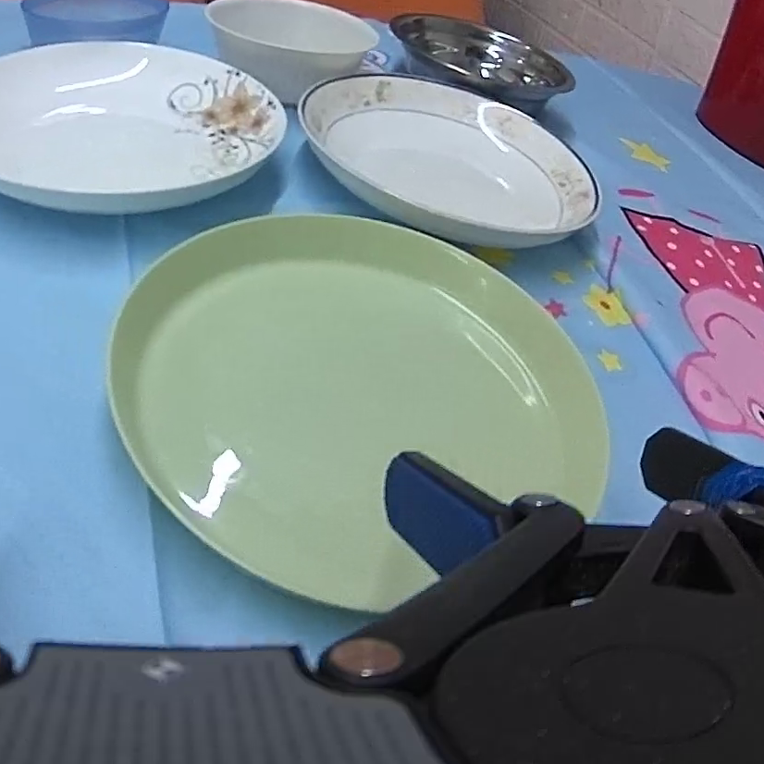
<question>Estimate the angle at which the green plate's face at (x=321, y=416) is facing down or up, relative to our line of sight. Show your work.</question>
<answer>Normal (right, down, forward): [0.28, -0.67, -0.69]
Result: 40° up</answer>
